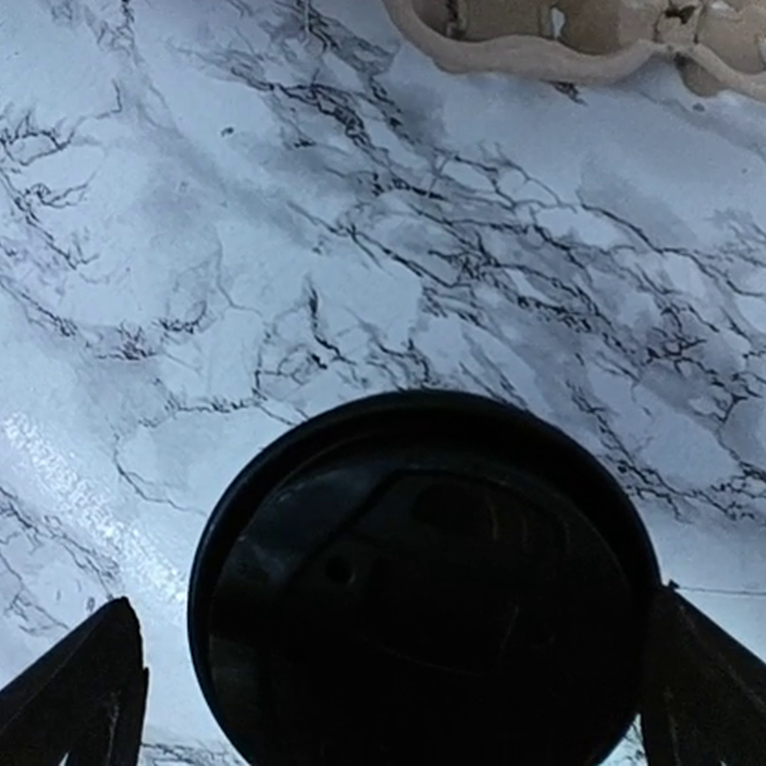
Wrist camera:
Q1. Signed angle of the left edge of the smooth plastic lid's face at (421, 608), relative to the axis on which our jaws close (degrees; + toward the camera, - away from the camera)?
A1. 0

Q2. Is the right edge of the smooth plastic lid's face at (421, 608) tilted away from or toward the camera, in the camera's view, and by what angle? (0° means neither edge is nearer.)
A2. away from the camera by 3°

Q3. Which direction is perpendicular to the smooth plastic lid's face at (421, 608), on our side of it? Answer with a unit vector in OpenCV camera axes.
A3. x=0.00, y=0.00, z=-1.00

